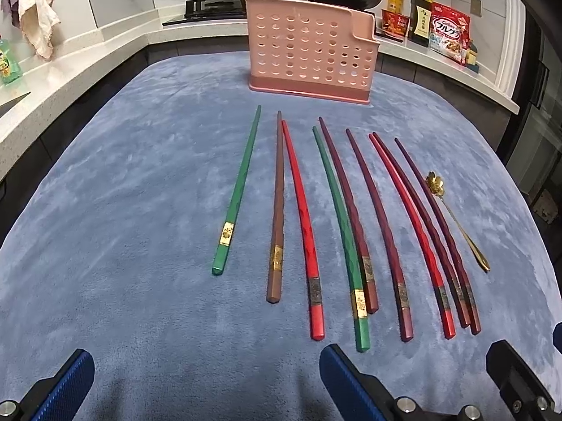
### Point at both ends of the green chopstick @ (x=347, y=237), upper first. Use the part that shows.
(x=314, y=126) and (x=363, y=351)

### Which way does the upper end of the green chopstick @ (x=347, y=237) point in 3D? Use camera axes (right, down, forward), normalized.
(-0.05, -0.72, 0.70)

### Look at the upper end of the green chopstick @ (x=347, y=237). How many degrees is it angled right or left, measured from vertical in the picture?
left by 13 deg

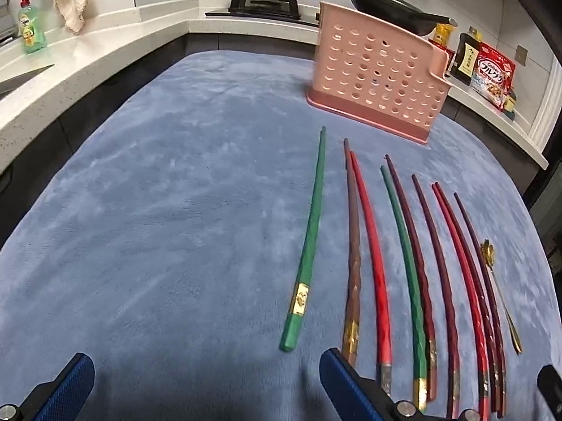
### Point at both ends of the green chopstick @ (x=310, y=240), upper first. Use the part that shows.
(x=323, y=126) and (x=286, y=351)

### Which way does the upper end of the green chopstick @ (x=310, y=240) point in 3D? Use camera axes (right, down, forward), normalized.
(0.19, -0.66, 0.72)

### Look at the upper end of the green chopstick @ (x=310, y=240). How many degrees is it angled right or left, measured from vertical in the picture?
right by 9 deg

